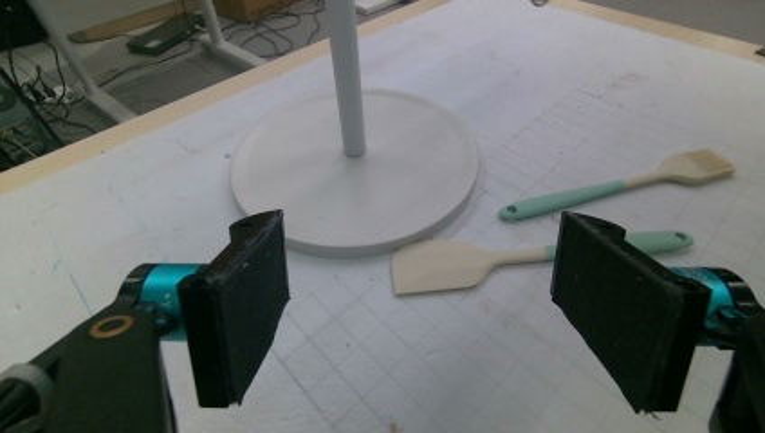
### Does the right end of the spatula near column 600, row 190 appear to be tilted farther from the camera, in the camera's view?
yes

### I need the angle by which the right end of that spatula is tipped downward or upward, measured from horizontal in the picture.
upward by 14°

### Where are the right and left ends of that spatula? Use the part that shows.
column 730, row 157 and column 500, row 215

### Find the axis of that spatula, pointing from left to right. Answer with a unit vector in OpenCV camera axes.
[0.96, -0.23, 0.18]

